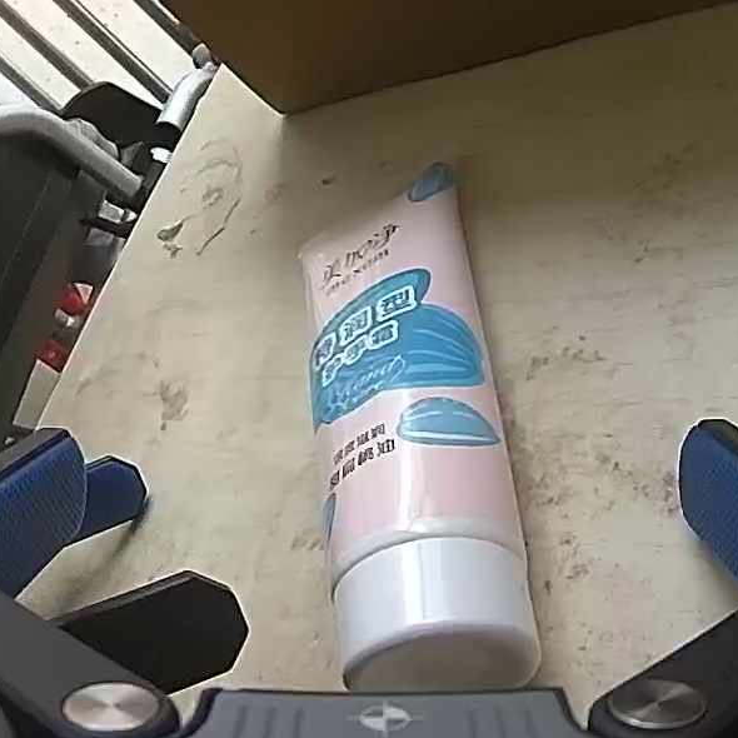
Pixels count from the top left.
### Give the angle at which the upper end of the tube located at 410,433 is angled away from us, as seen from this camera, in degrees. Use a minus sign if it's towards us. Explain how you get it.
Ends: upper 386,169; lower 434,696
Axis, lower to upper (right, down, forward): x=-0.03, y=-0.70, z=0.71
Result: 45

